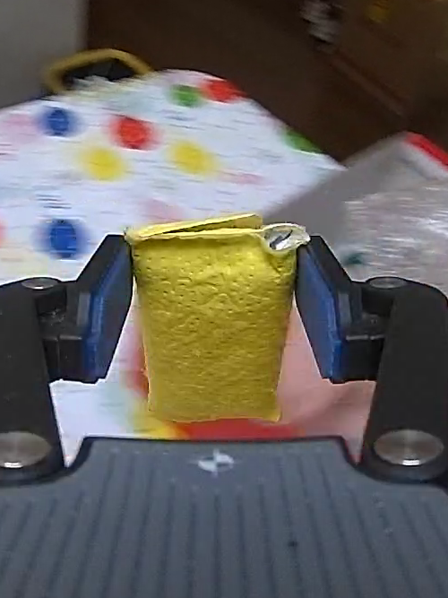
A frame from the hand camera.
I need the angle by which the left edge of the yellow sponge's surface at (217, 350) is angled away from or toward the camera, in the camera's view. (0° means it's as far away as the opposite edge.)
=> 3 degrees away.
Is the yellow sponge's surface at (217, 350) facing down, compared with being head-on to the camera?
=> Yes.
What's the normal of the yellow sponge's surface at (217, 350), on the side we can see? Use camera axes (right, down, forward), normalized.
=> x=-0.03, y=0.45, z=-0.89
